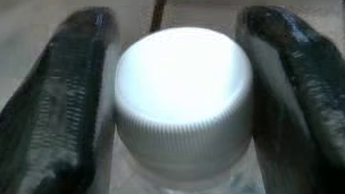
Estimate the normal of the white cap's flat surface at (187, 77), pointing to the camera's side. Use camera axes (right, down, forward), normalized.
(-0.10, -0.63, -0.77)
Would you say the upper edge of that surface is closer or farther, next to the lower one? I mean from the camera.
farther
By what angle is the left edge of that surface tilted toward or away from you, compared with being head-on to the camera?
away by 6°
